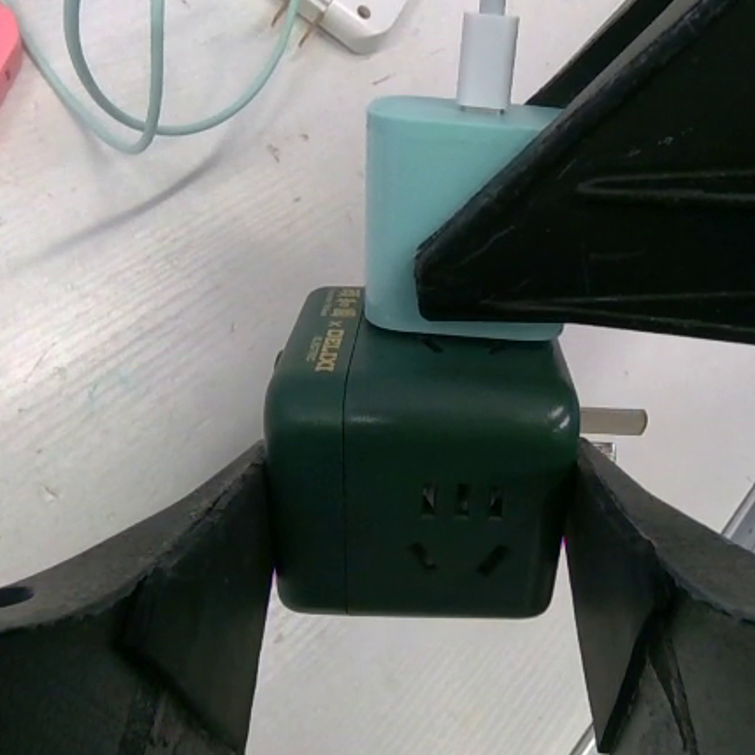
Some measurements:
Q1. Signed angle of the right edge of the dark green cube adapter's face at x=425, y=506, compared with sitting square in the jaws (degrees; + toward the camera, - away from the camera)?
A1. 0

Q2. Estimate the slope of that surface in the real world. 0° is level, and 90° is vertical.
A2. 41 degrees

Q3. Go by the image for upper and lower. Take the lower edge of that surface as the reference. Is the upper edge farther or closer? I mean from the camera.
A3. closer

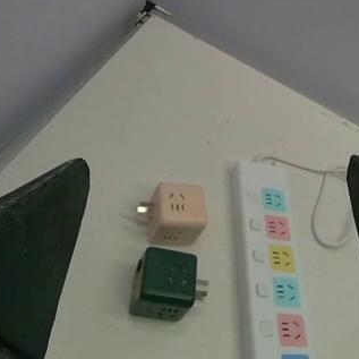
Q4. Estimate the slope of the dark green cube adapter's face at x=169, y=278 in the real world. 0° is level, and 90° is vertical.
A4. 1 degree

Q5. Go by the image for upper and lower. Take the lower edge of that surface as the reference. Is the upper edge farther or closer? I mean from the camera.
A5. farther

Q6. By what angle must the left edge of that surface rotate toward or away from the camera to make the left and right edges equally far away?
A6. turn it away from the camera by 16 degrees

